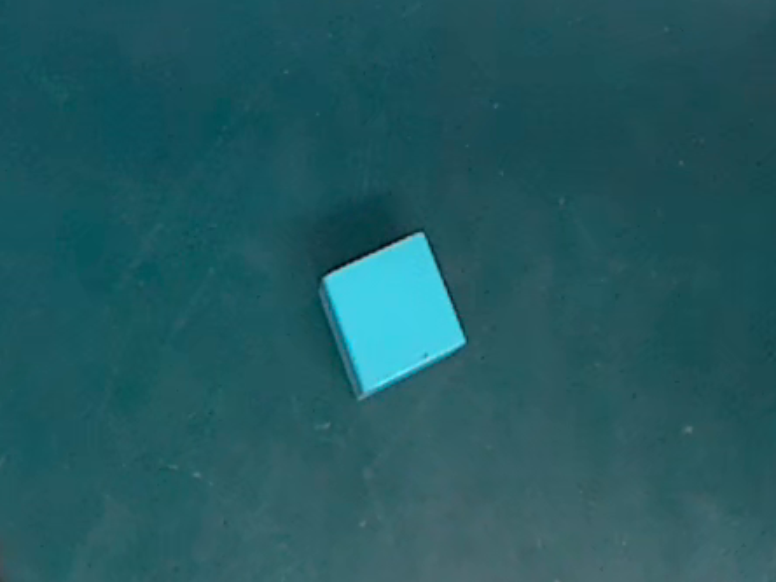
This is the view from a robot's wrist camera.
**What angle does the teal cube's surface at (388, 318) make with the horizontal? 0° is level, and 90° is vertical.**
2 degrees.

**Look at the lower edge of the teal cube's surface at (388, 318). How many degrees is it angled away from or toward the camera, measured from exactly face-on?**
8 degrees toward the camera.

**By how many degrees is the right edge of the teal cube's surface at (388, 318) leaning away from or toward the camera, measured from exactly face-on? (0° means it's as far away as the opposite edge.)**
4 degrees away from the camera.

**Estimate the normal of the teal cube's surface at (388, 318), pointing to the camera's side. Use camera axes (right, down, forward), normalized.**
[0.06, -0.15, -0.99]

